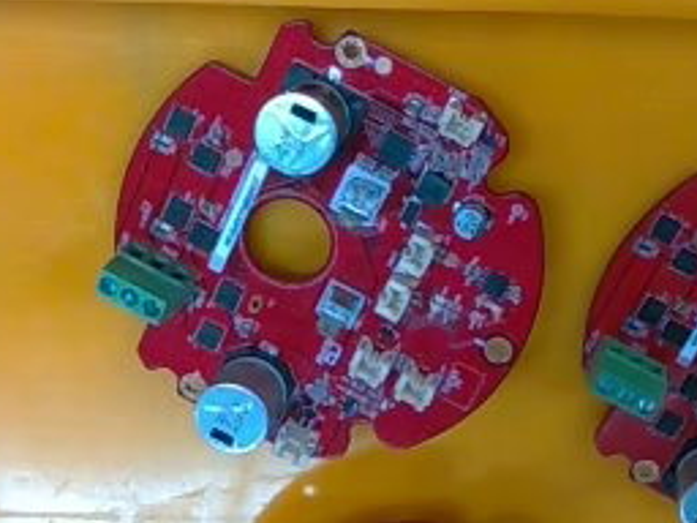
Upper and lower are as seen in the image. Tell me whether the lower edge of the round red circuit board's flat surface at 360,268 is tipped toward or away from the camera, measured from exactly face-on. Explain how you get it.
Normal (right, down, forward): x=-0.20, y=0.34, z=-0.92
Result: Away from the camera.
